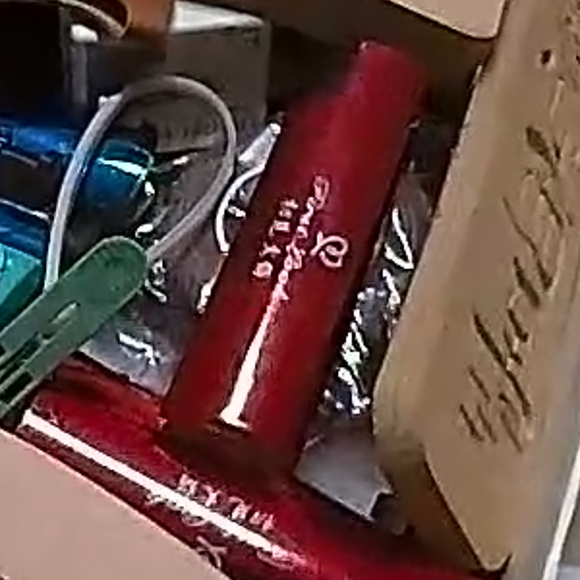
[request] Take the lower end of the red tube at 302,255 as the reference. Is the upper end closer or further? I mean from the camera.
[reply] Further.
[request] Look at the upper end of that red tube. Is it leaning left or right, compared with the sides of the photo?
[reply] Right.
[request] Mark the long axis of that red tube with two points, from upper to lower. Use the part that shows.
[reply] 381,42 and 219,467
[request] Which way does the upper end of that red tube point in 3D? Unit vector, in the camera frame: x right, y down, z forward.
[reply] (0.32, -0.81, 0.49)
